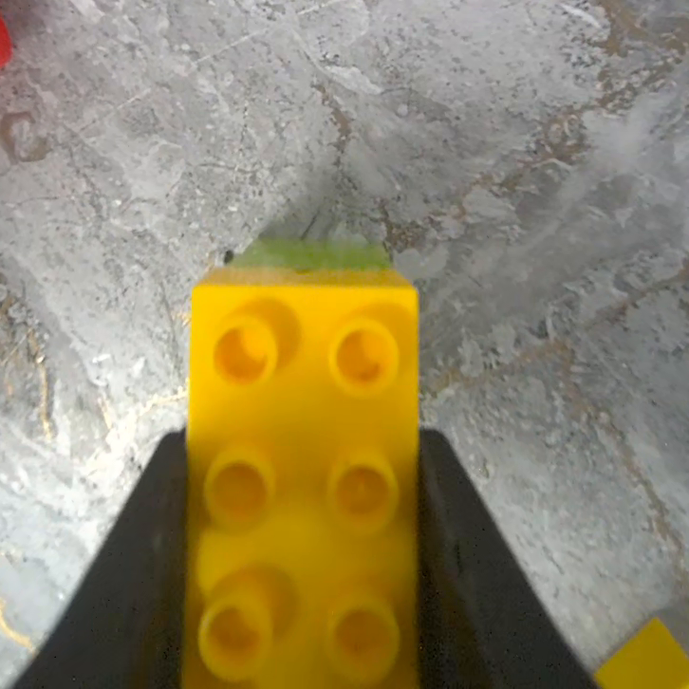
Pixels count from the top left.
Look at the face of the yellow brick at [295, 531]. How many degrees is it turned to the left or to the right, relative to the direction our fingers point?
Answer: Right by 4 deg.
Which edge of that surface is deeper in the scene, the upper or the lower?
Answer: Lower.
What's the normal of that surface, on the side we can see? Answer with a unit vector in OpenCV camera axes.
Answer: x=0.10, y=0.08, z=-0.99
